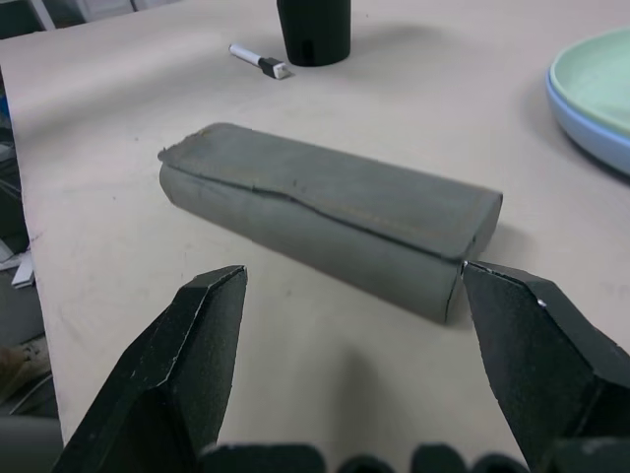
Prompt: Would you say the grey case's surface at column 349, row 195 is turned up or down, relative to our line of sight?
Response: up

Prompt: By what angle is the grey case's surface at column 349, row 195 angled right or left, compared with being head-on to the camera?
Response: 4 degrees left

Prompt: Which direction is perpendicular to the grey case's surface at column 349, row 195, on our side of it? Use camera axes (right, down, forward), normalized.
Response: x=-0.09, y=-0.77, z=-0.64

